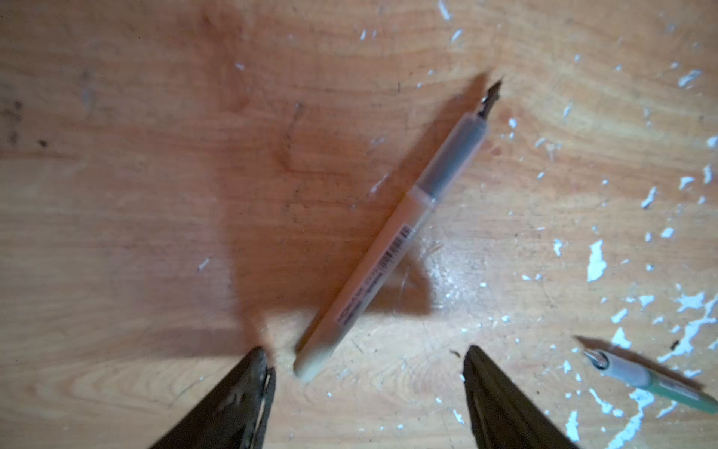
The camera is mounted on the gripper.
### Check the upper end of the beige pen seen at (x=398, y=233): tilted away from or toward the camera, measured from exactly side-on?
toward

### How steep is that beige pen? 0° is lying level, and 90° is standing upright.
1 deg

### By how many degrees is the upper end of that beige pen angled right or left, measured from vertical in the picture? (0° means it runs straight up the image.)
right by 35 deg

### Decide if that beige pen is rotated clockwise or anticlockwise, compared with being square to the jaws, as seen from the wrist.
clockwise

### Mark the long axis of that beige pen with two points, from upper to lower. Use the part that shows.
(x=502, y=82) and (x=299, y=378)

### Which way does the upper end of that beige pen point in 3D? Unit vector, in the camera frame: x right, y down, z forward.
(0.55, -0.80, -0.24)

